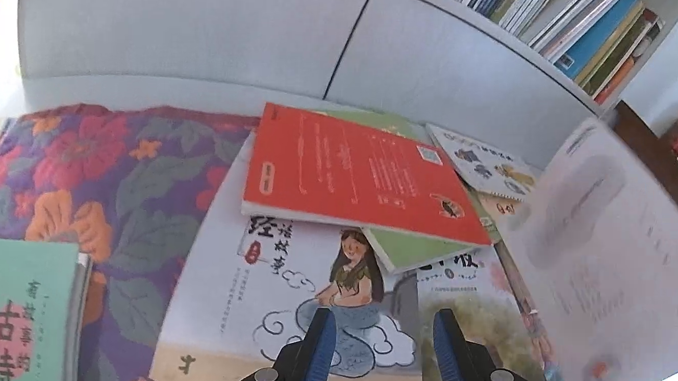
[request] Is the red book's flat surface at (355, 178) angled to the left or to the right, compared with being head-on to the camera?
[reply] Right
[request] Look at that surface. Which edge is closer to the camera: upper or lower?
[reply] Lower
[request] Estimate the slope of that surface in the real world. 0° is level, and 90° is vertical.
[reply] 7 degrees
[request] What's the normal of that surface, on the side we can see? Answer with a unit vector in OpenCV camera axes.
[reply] x=0.33, y=-0.73, z=-0.60
